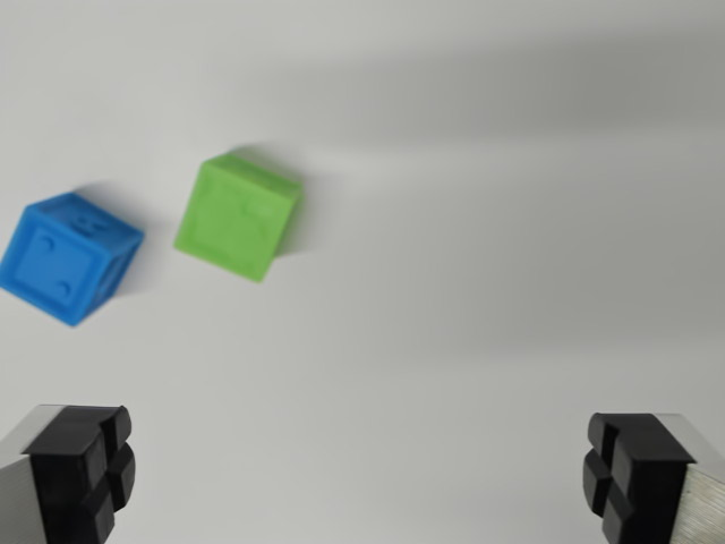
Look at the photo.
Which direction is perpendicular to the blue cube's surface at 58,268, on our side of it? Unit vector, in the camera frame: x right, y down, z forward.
[-0.01, 0.28, -0.96]
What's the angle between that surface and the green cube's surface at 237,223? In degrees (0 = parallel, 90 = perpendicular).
1°
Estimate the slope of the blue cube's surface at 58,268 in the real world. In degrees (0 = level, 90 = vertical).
1°
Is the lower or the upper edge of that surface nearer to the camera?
the upper edge
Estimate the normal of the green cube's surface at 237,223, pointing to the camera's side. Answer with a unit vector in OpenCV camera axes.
[-0.01, 0.29, -0.96]
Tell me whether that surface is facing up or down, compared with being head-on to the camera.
down
